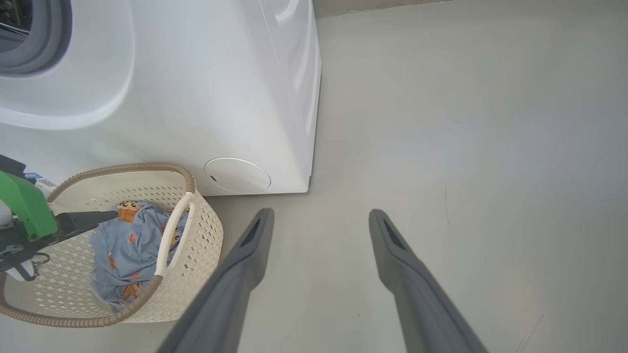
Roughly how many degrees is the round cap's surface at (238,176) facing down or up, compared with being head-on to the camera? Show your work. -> Normal (right, down, forward): (-0.05, 0.83, -0.56)
Result: 58° down
